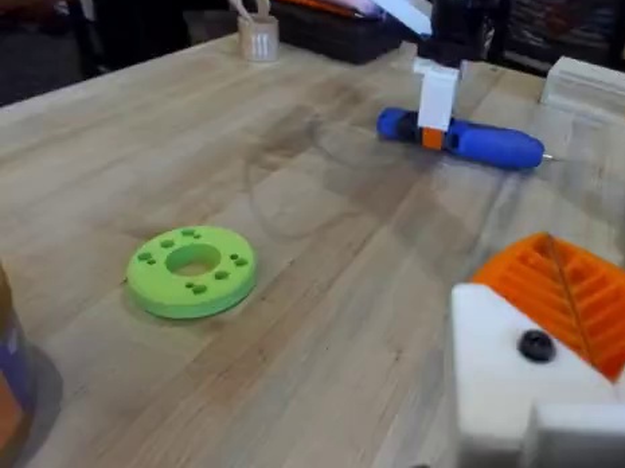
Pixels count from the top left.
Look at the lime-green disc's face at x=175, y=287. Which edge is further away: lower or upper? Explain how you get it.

Normal (right, down, forward): x=-0.03, y=-0.77, z=-0.64
Result: upper

